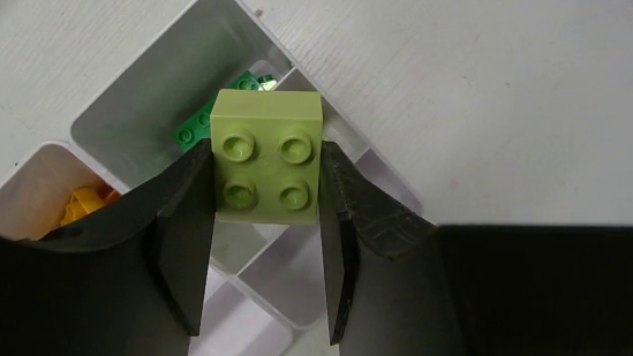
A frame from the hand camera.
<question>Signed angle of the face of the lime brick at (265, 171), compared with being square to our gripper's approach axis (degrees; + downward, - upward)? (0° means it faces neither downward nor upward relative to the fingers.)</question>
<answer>-30</answer>
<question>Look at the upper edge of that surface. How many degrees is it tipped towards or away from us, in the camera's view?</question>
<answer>30° towards.</answer>
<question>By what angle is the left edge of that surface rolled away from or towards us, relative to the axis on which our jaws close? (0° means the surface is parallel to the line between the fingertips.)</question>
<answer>1° away.</answer>
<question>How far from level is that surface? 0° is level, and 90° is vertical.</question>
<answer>28°.</answer>
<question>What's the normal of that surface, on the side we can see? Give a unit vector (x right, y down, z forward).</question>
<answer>(0.04, 0.51, -0.86)</answer>
